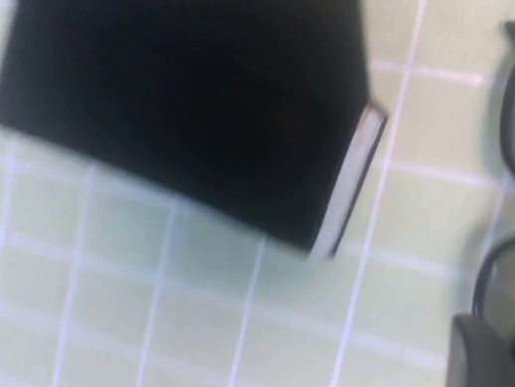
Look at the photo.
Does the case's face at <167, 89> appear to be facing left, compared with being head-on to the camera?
Yep
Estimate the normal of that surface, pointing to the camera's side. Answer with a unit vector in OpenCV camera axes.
(-0.41, -0.04, -0.91)
